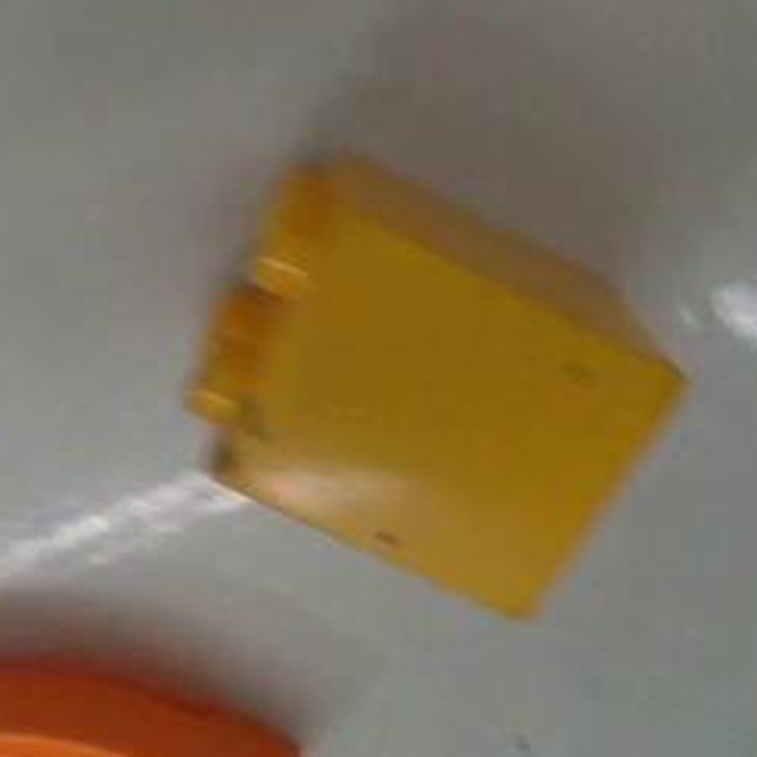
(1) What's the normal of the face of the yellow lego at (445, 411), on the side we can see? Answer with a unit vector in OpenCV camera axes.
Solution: (0.10, 0.35, -0.93)
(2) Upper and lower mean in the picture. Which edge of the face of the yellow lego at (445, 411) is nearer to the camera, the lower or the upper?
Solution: Upper
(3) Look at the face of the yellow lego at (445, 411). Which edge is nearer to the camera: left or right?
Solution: Left
